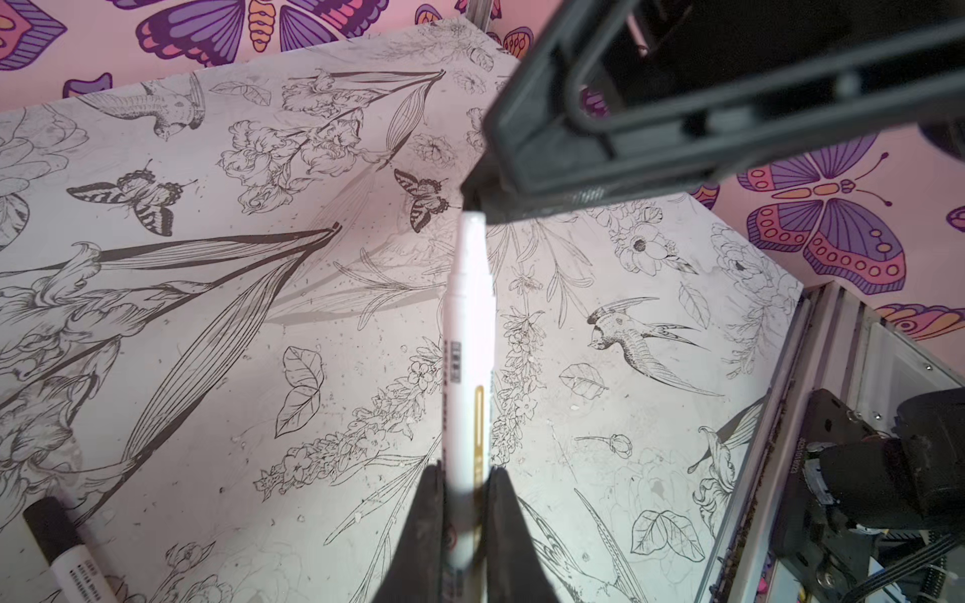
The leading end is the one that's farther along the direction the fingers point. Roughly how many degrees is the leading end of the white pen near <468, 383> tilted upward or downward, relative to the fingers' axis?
up by 63°
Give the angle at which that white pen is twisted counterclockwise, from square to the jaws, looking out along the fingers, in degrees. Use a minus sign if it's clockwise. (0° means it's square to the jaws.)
-1
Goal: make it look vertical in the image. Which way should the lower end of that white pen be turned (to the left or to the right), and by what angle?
turn it right by 1°
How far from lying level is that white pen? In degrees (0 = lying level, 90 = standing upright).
31°
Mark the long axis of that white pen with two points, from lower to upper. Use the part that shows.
<463, 602> and <471, 211>
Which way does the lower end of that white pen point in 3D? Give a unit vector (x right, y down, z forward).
[-0.02, 1.00, 0.02]
